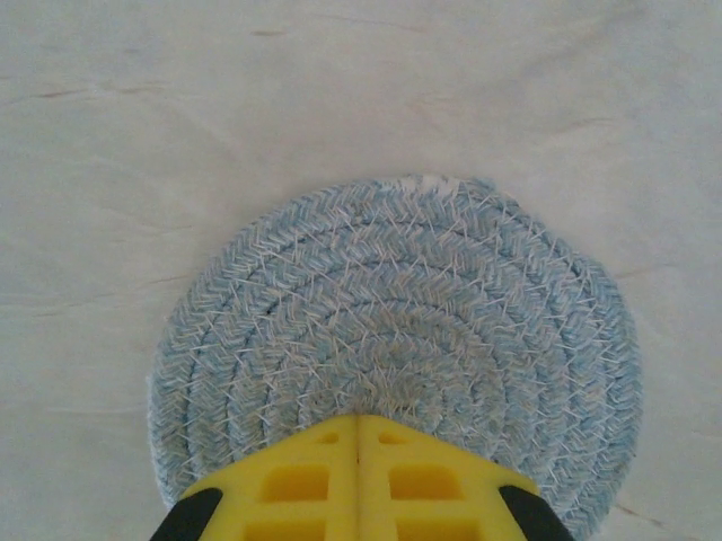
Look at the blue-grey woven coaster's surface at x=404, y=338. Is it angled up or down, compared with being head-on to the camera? Down
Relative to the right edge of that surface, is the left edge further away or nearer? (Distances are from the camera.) Nearer
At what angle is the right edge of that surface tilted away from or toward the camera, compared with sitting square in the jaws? Away by 5 degrees
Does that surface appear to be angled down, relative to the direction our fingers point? No
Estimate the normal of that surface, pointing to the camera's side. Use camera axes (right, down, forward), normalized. (0.10, 0.09, -0.99)
